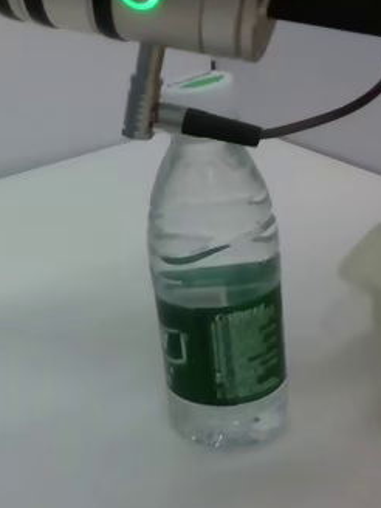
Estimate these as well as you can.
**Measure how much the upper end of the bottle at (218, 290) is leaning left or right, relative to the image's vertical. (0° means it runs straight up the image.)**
left by 5°

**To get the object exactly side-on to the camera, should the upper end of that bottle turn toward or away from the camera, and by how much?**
turn it away from the camera by 22°

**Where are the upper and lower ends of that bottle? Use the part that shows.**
(204, 131) and (233, 447)

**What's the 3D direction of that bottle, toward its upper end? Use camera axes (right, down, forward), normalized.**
[-0.10, -0.94, -0.32]

